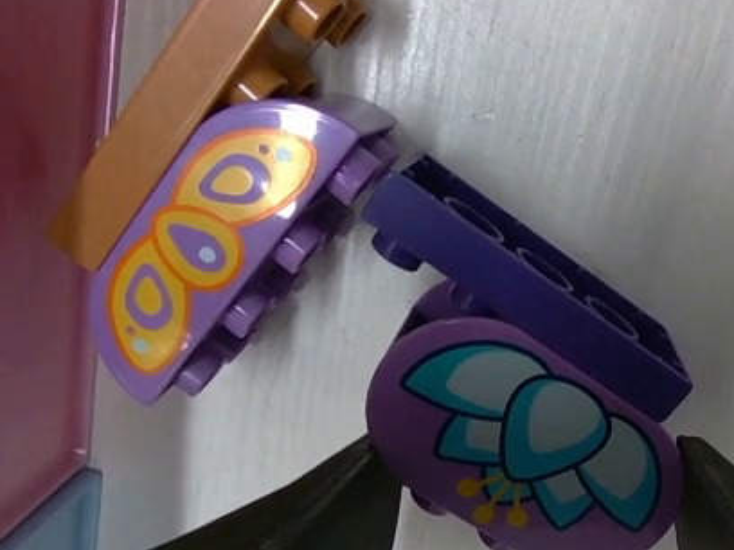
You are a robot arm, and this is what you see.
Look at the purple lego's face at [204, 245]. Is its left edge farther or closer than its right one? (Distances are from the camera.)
farther
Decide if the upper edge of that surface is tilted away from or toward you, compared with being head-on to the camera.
toward
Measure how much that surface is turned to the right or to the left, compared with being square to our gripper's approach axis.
4 degrees right
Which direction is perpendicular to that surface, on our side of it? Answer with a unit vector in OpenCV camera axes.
(-0.20, 0.26, -0.94)
